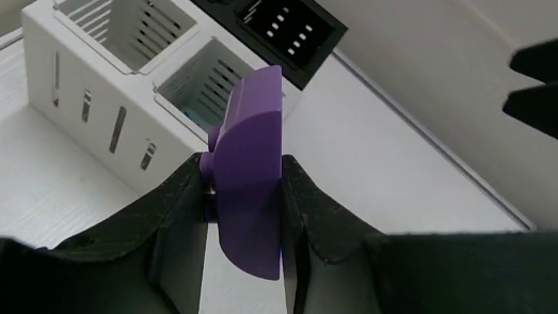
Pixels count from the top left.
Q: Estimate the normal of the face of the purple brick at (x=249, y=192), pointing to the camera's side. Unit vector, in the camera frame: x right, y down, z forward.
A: x=0.02, y=0.52, z=-0.85
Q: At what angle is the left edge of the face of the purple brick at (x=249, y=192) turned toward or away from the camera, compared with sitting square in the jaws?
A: Away from the camera by 1 degree.
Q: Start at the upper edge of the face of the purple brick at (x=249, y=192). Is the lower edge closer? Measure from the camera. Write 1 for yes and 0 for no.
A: 0
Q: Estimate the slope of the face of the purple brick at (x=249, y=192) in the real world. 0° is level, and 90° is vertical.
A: 61 degrees.
